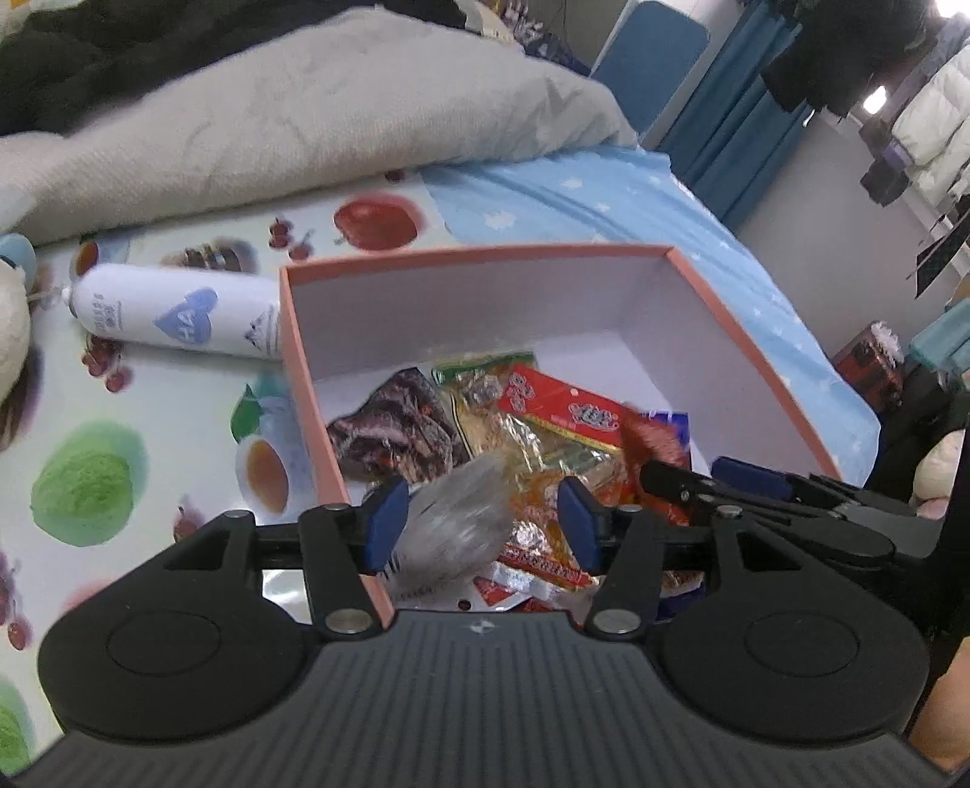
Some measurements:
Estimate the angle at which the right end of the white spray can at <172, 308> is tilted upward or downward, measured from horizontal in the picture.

Downward by 7°

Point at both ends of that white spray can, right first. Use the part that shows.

<285, 323> and <63, 295>

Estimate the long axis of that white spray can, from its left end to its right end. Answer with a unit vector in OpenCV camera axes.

(0.94, 0.13, 0.30)

